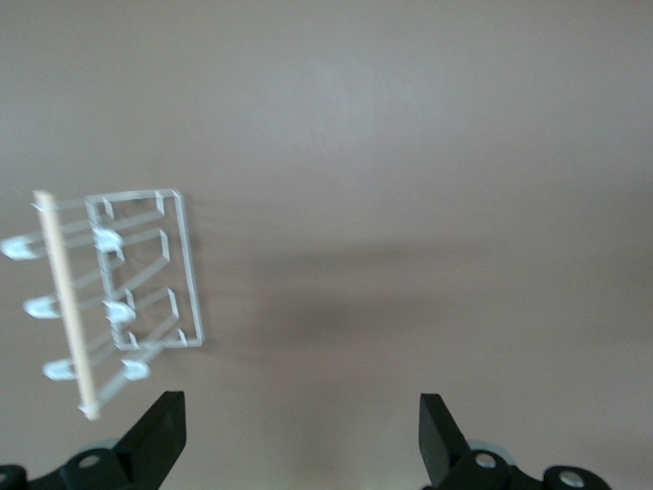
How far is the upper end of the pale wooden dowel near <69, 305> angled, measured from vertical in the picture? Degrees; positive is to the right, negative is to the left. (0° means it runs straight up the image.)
-13
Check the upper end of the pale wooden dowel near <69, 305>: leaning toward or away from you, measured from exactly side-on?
toward
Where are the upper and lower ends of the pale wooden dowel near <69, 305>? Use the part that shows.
<43, 190> and <94, 419>
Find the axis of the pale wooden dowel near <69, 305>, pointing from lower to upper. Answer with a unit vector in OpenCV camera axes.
[-0.08, -0.98, -0.19]
